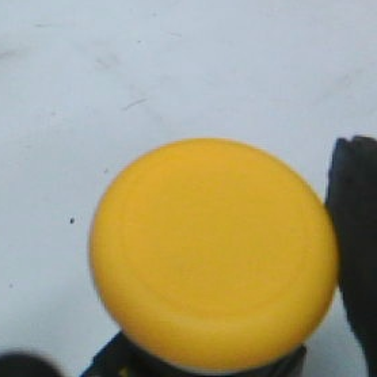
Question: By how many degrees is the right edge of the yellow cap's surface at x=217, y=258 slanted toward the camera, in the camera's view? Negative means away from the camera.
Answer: -5

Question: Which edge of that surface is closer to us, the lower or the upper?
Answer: The lower edge.

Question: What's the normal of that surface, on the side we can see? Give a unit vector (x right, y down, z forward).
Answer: (0.04, -0.58, -0.81)

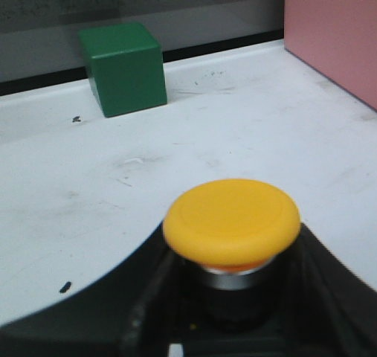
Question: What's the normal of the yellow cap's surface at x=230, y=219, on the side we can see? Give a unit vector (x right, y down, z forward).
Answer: (-0.05, -0.84, -0.54)

